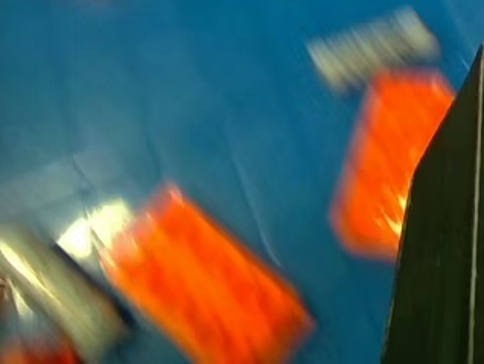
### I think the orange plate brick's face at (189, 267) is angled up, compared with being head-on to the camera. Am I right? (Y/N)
Y

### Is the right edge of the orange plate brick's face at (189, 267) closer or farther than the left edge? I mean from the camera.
closer

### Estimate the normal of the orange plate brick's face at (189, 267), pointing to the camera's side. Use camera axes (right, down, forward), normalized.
[-0.25, -0.31, -0.92]

